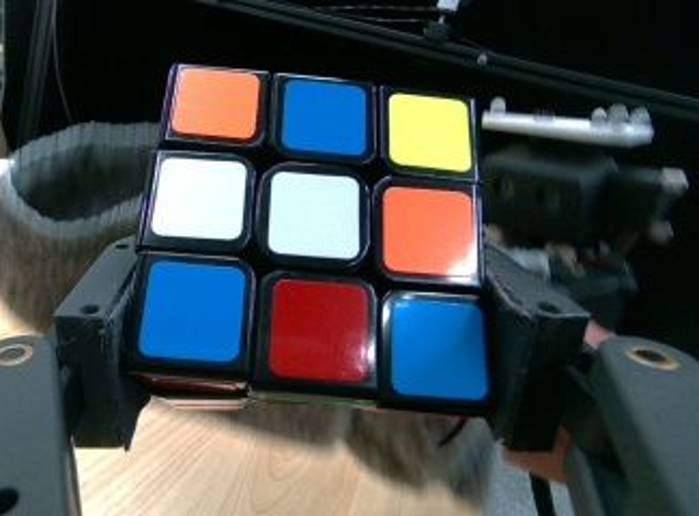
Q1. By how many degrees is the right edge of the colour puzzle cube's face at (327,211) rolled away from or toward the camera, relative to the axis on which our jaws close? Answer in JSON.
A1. {"direction": "toward", "degrees": 1}

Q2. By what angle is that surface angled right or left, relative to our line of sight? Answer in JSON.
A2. {"direction": "right", "degrees": 9}

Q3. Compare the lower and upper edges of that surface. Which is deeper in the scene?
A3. Upper.

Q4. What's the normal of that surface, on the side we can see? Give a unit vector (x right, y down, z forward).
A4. [0.19, -0.29, -0.94]

